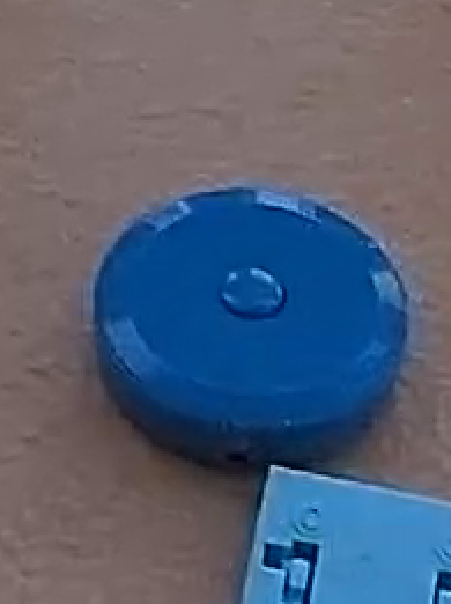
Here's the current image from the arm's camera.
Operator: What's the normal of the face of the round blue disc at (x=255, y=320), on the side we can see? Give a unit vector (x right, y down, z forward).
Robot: (0.05, -0.61, -0.79)
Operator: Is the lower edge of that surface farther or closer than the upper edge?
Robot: Closer
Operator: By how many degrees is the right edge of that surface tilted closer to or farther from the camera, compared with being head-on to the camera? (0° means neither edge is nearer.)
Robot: 5 degrees farther
